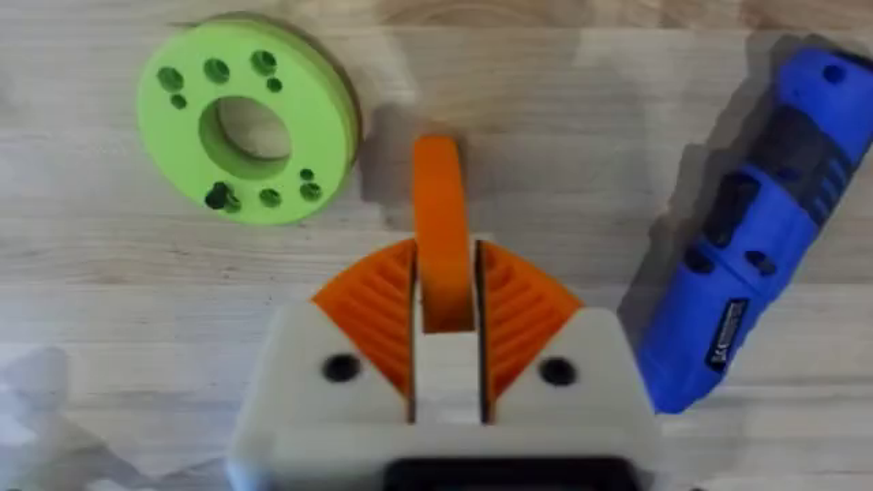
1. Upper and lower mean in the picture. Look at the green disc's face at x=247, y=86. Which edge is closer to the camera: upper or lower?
the upper edge
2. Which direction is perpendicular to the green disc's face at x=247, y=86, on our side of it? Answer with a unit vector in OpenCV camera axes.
[-0.01, 0.58, -0.81]
